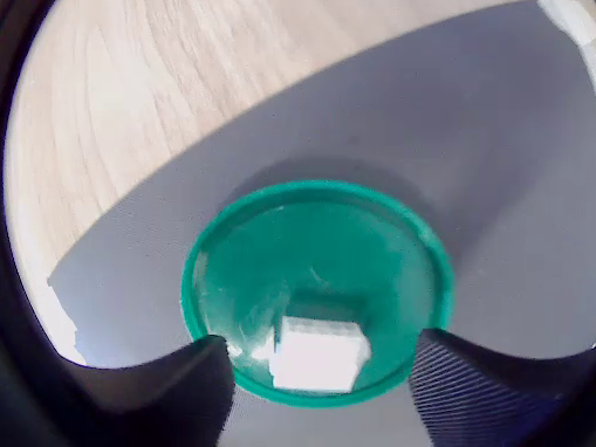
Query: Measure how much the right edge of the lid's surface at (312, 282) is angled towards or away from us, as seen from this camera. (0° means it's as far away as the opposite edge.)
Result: 3° away.
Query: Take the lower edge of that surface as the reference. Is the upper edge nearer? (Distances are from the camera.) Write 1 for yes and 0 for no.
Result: 1
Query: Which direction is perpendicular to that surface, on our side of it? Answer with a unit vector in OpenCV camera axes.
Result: x=0.00, y=0.22, z=-0.98
